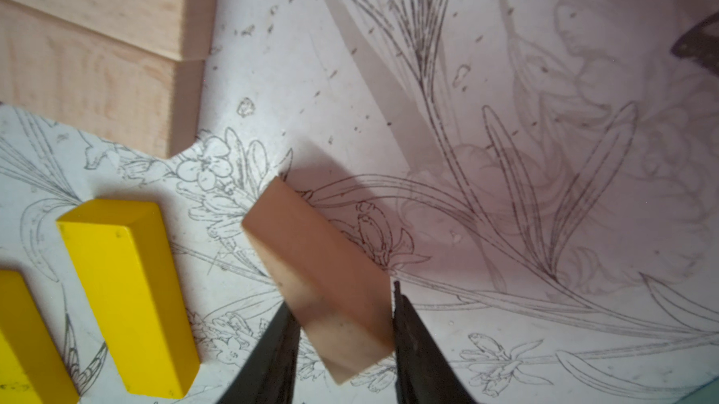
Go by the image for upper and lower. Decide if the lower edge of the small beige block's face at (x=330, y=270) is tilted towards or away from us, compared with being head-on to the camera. Towards
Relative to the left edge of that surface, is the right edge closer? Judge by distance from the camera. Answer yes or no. No
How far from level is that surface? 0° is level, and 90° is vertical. 88 deg
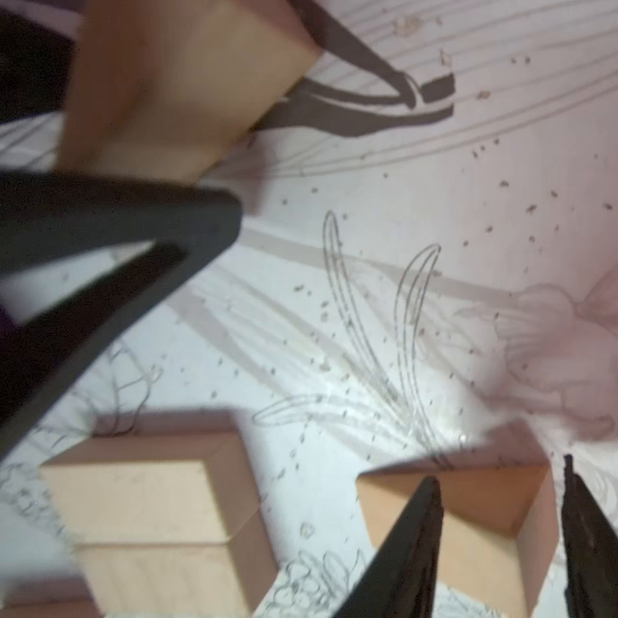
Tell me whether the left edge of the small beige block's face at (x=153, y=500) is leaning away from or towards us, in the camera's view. Away
